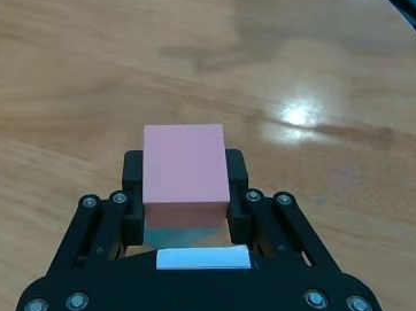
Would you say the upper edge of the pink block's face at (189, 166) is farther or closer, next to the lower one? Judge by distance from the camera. Farther.
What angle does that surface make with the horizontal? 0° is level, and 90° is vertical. 4 degrees.
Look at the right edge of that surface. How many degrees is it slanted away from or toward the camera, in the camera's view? 0 degrees.
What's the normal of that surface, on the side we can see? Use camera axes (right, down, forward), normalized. x=0.04, y=-0.47, z=-0.88
